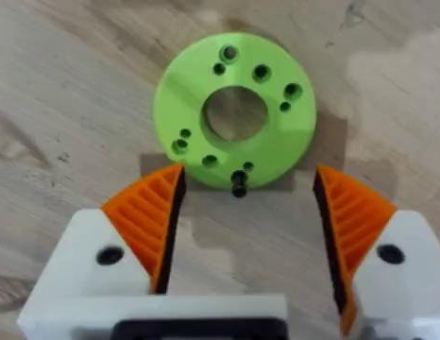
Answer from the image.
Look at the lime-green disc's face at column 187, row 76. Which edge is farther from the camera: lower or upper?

The lower edge

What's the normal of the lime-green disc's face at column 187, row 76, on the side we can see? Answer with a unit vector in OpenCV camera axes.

(-0.07, 0.42, -0.90)

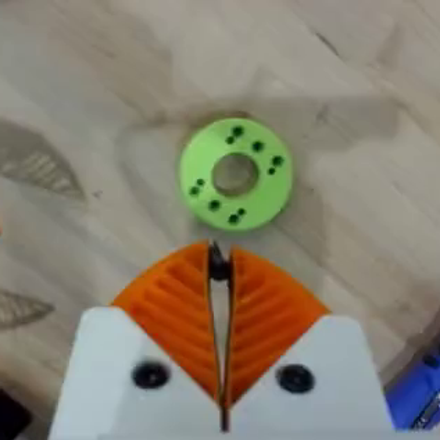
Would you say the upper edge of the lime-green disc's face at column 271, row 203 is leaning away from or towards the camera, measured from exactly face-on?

Towards the camera

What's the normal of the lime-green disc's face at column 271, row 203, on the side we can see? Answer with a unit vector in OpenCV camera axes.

(0.03, 0.22, -0.98)

